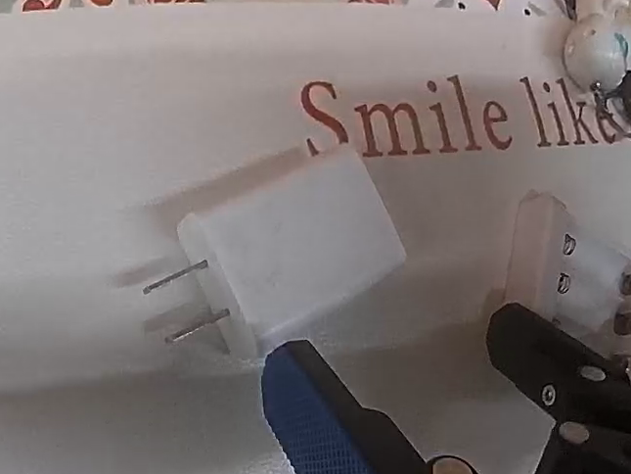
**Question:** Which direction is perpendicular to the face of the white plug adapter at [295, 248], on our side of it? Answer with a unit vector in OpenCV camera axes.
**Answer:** x=0.41, y=-0.17, z=-0.90

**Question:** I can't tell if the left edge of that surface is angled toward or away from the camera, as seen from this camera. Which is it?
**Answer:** Toward the camera

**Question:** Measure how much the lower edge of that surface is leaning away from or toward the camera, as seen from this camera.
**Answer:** Toward the camera by 10°

